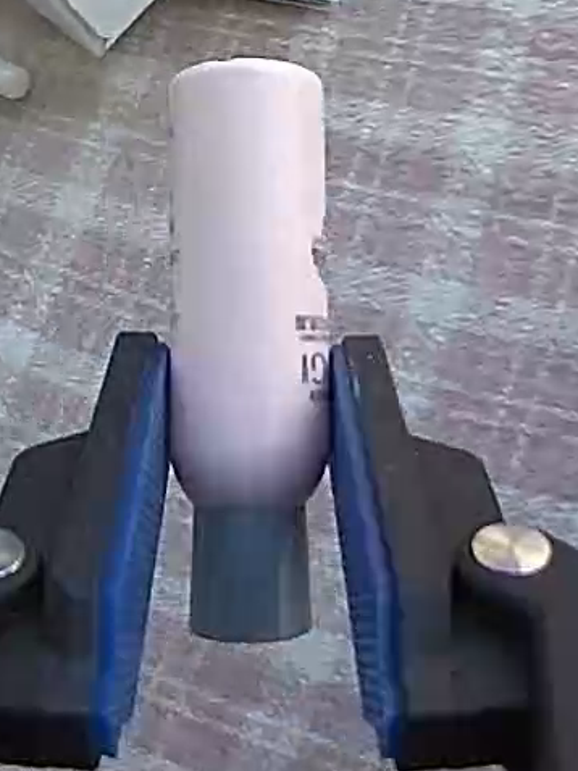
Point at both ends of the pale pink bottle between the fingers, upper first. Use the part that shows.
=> <249, 58> and <247, 642>
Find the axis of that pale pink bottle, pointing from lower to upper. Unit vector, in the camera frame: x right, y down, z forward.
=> x=0.00, y=-1.00, z=-0.04
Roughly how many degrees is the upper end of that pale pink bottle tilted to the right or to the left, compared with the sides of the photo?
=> 0°.
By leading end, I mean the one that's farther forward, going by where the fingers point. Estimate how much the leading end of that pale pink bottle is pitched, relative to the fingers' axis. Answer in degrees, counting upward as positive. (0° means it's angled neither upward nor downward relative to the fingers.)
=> 62
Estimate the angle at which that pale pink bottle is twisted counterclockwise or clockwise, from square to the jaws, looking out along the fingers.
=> 0°.
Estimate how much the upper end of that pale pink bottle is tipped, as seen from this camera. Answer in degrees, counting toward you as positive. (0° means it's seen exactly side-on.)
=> 1
